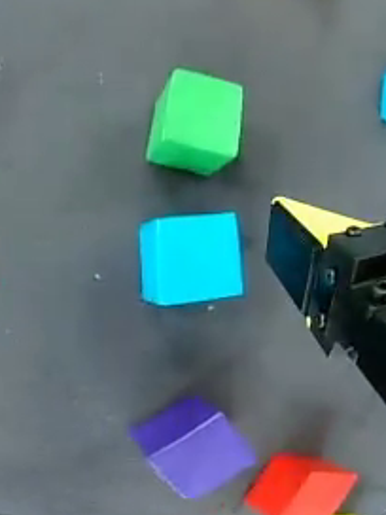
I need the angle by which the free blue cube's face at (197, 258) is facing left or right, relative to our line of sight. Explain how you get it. Normal (right, down, forward): (0.29, -0.03, -0.96)
Result: 17° right
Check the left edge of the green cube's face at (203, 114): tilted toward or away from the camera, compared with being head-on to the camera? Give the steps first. Normal (right, down, forward): (0.30, -0.04, -0.95)
Result: toward the camera
